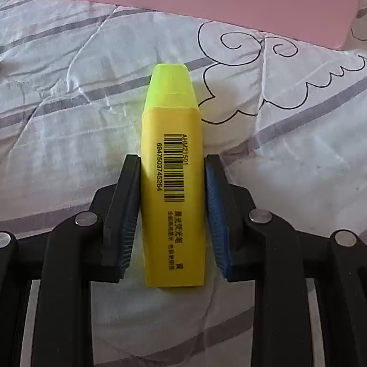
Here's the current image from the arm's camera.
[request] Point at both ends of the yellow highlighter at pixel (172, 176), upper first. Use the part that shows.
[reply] (172, 63) and (172, 287)
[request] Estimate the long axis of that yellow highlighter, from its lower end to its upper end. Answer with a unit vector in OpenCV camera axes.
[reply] (-0.02, -0.96, 0.27)
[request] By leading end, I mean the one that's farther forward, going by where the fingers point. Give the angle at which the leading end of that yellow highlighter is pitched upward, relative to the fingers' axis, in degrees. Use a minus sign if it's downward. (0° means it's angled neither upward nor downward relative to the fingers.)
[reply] 42
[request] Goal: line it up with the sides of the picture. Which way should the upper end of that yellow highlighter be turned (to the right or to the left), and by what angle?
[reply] 0 deg
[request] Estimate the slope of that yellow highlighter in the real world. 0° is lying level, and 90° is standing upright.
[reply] 7 deg
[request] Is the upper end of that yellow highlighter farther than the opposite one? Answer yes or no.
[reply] yes
